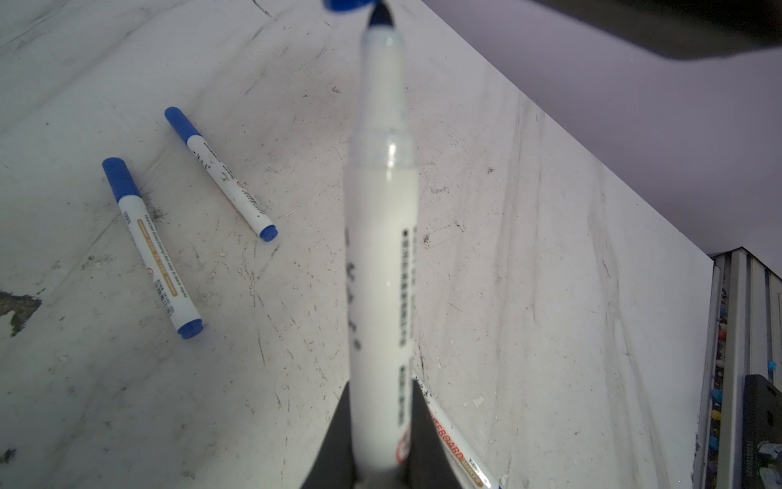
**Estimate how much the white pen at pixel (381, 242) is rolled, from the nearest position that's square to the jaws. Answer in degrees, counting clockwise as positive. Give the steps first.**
Ends: upper (380, 2); lower (381, 487)
Axis, lower to upper (right, down, forward): (0.01, -0.97, -0.23)
Fingers: (-0.03, -0.46, 0.89)
Result: 0

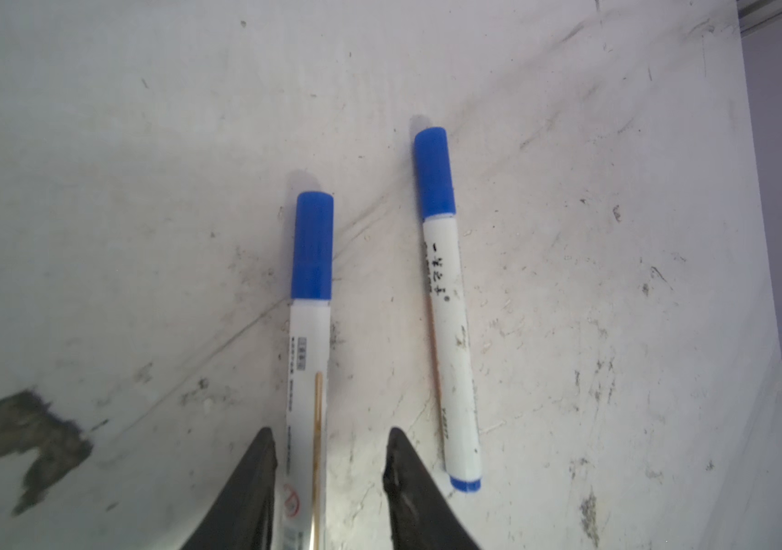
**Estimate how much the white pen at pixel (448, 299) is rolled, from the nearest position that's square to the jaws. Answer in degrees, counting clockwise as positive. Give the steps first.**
Ends: upper (430, 128); lower (467, 492)
Axis, lower to upper (right, down, forward): (-0.10, -1.00, 0.02)
Fingers: (-0.17, -0.46, 0.87)
Result: -6

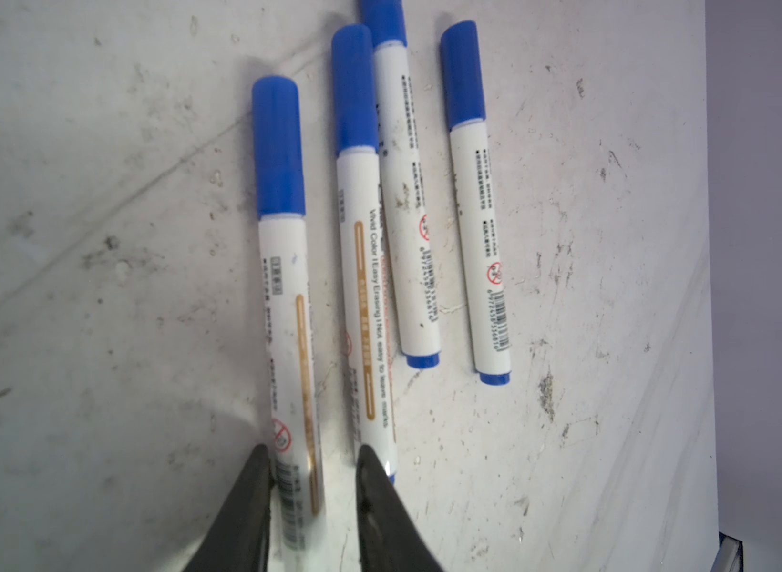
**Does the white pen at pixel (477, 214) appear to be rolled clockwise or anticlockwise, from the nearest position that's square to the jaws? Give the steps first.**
Ends: upper (457, 23); lower (494, 384)
Axis, lower to upper (right, down, forward): (-0.13, -0.98, -0.16)
Fingers: (-0.21, -0.46, 0.86)
Result: anticlockwise

